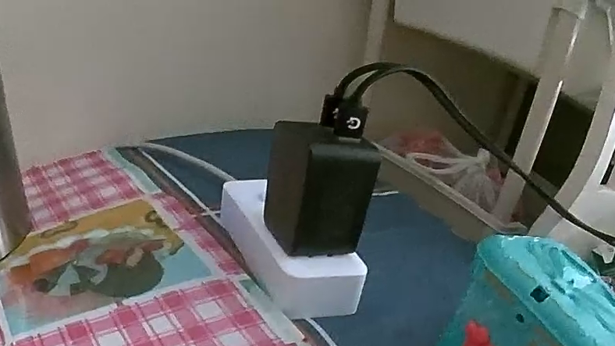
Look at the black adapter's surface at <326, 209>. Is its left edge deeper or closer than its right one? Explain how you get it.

Normal (right, down, forward): x=0.32, y=0.43, z=-0.85
Result: closer

